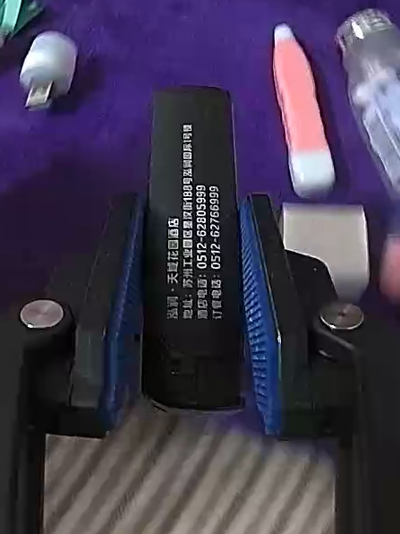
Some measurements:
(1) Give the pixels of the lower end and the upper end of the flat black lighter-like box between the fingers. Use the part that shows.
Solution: column 196, row 411 and column 190, row 86
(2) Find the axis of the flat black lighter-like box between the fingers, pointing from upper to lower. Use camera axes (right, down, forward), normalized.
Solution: x=0.02, y=0.95, z=-0.30
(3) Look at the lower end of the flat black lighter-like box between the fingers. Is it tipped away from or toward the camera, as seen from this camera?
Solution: toward
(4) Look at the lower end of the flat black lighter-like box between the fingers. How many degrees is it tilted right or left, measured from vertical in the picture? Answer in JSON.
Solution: {"direction": "right", "degrees": 1}
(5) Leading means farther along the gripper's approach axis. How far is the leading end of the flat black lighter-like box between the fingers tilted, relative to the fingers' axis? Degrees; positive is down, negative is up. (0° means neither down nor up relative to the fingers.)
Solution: -37
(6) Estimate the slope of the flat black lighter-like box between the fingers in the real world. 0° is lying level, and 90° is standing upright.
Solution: 6 degrees
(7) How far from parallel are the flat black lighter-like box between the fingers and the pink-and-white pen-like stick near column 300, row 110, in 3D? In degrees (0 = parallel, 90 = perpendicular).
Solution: 6 degrees
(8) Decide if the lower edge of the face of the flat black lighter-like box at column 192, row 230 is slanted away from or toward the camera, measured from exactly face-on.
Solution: toward
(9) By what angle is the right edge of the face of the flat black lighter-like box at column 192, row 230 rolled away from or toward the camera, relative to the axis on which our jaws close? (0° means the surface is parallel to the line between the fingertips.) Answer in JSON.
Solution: {"direction": "toward", "degrees": 1}
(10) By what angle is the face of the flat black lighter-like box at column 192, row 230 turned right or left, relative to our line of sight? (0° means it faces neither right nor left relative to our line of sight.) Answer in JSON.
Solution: {"direction": "left", "degrees": 1}
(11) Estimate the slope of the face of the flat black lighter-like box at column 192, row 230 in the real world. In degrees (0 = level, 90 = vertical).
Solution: 5 degrees
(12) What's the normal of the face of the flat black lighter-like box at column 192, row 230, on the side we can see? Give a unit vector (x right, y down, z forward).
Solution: x=0.00, y=-0.30, z=-0.95
